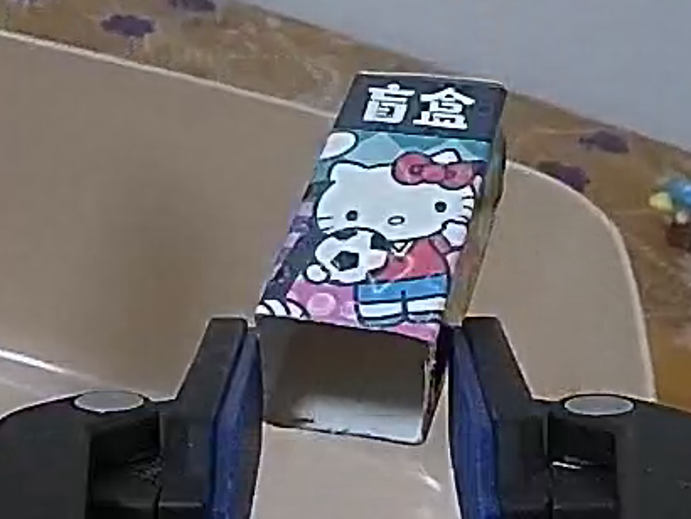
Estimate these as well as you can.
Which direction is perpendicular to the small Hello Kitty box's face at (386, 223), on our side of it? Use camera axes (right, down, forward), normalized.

x=-0.06, y=-0.71, z=-0.70

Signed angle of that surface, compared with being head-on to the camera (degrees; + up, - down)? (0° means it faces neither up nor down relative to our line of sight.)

47

